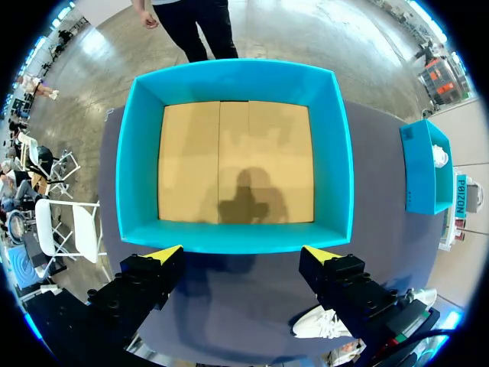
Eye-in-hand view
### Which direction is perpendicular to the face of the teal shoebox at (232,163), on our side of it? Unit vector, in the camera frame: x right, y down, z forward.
[0.02, -0.02, -1.00]

